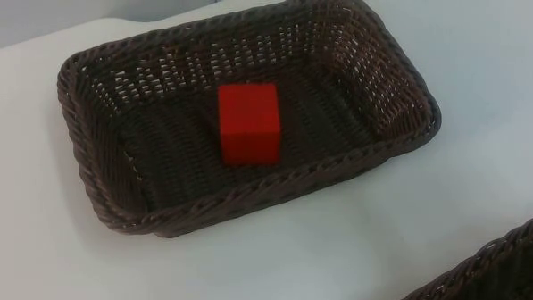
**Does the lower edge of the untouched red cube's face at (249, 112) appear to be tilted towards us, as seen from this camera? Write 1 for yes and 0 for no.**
1

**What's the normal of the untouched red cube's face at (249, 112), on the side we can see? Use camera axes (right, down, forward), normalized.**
[0.01, -0.56, -0.83]

